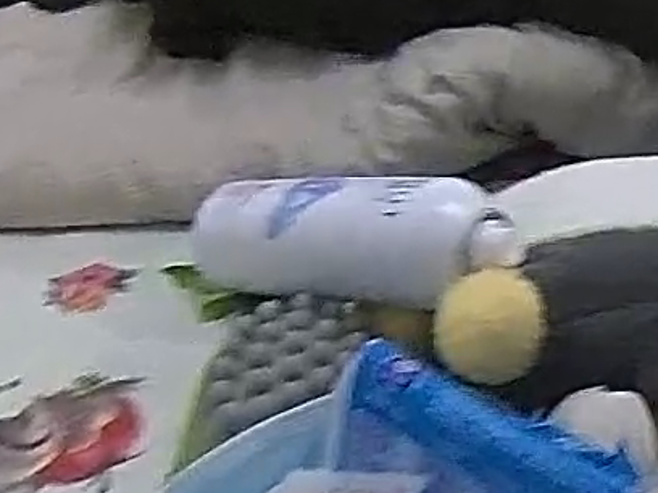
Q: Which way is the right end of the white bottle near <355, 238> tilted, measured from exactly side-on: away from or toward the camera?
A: toward
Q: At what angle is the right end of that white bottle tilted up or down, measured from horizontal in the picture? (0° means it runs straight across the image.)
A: 1 degree up
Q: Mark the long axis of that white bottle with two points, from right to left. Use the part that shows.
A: <523, 237> and <191, 246>
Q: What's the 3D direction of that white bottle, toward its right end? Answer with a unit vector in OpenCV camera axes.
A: (0.67, 0.02, -0.74)
